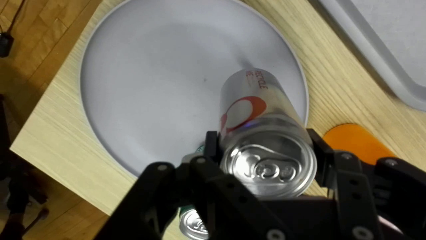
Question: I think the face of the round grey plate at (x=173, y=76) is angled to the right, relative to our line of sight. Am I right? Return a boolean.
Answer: False

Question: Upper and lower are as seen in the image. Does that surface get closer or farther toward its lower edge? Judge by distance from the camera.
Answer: Farther

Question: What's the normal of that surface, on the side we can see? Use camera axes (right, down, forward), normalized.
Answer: [-0.12, 0.49, -0.86]

